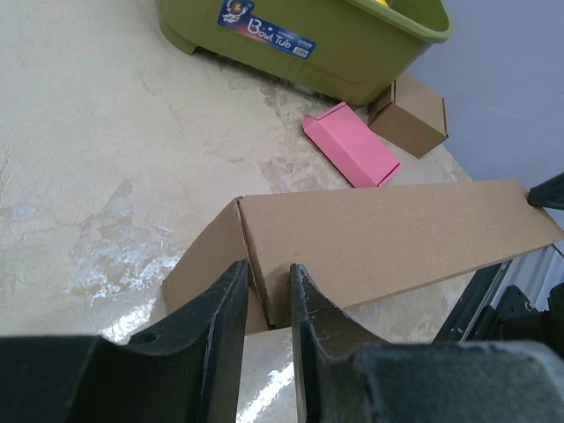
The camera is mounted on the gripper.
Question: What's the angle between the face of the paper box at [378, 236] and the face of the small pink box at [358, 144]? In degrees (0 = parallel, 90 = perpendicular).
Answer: 4 degrees

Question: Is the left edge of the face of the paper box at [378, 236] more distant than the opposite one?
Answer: no

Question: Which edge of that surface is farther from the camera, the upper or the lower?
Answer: the upper edge

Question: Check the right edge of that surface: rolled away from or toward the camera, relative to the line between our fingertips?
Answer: away from the camera

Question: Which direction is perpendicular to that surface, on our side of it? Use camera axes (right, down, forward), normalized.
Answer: [0.39, -0.48, -0.79]

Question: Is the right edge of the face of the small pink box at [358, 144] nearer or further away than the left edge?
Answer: further away

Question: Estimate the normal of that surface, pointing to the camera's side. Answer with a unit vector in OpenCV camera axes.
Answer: [0.44, -0.45, -0.78]

